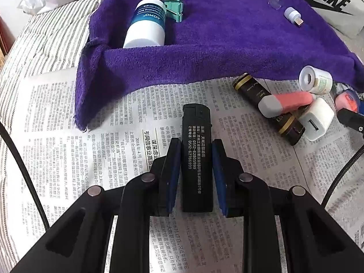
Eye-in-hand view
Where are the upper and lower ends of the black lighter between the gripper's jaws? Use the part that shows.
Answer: (195, 103) and (197, 212)
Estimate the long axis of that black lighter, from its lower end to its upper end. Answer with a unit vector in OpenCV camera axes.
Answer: x=0.01, y=-0.96, z=0.29
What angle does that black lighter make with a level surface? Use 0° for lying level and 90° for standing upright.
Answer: 3 deg
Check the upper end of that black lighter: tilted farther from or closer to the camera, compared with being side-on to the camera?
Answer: farther from the camera
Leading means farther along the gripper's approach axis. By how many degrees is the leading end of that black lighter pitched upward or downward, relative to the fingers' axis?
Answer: upward by 46 deg
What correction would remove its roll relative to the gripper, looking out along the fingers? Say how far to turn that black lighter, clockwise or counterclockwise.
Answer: turn it clockwise by 1 deg
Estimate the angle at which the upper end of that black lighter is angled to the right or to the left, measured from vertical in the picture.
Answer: to the left by 1 deg
